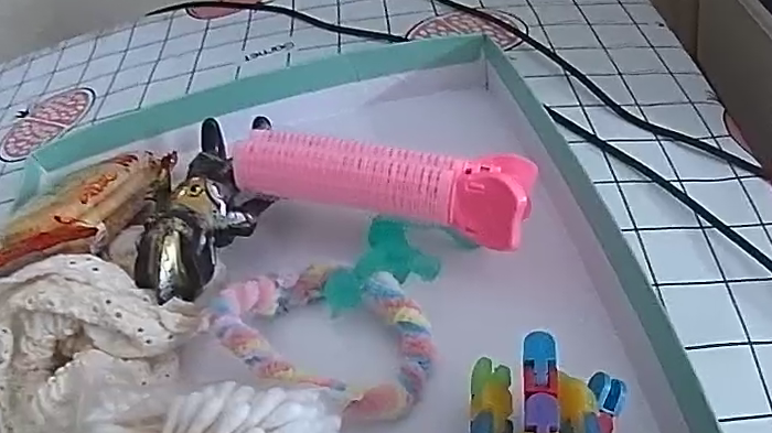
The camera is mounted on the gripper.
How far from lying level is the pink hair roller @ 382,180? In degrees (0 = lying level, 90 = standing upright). 3 deg
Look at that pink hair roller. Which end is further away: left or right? left
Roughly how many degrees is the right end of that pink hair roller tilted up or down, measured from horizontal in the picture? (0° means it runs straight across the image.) down by 9 deg
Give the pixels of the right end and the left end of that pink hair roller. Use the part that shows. 530,209 and 233,160
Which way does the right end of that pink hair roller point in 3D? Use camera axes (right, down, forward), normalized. (0.95, 0.18, -0.27)
